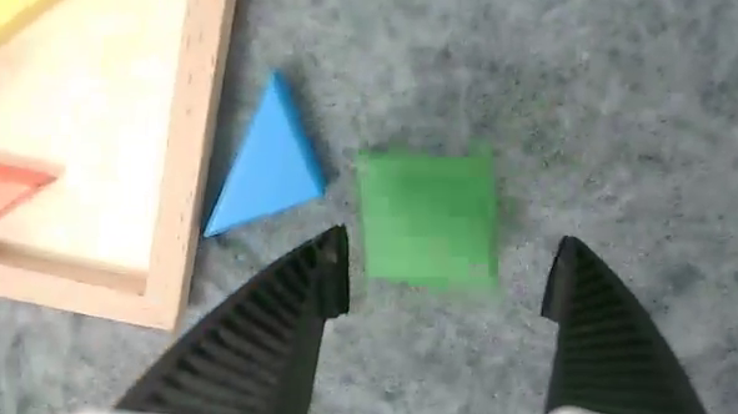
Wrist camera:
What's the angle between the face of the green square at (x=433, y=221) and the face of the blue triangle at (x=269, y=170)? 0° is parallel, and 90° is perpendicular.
3°
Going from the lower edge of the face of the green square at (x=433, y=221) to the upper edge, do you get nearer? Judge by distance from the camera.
yep
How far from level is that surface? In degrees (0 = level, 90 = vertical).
3°
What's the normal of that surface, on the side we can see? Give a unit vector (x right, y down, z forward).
[-0.05, 0.28, -0.96]
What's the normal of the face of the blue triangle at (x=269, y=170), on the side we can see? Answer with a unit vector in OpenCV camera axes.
[-0.04, 0.33, -0.94]
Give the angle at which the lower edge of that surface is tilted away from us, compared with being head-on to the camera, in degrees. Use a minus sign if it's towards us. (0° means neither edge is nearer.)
16
